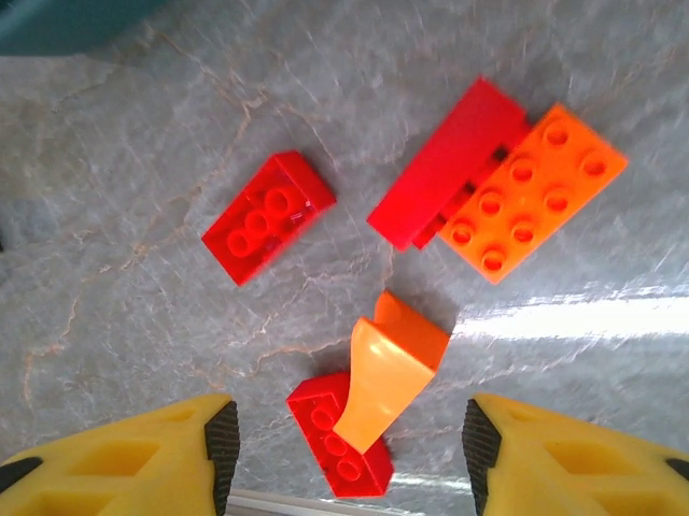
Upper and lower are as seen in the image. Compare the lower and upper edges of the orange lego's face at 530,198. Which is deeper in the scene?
lower
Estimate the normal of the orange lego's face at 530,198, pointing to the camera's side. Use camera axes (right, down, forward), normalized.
(-0.40, 0.33, -0.85)
